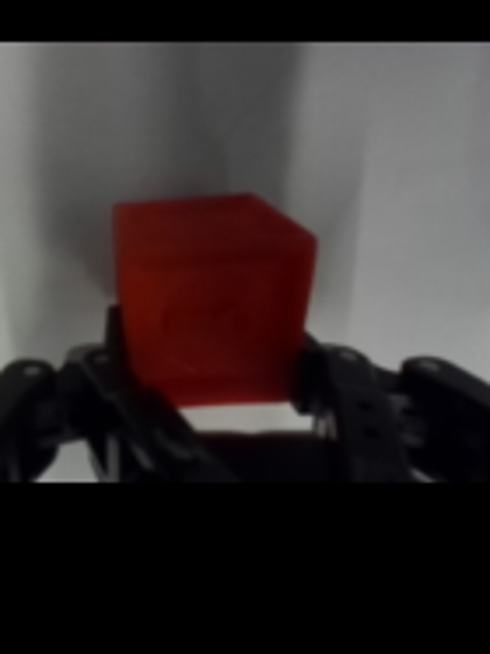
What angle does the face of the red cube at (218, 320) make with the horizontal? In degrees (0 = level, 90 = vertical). 5 deg
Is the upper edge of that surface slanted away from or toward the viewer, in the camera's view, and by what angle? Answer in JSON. {"direction": "toward", "degrees": 26}
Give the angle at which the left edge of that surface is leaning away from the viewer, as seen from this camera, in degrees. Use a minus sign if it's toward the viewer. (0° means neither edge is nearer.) -16
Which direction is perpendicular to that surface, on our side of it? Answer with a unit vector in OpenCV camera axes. (0.31, 0.44, -0.84)
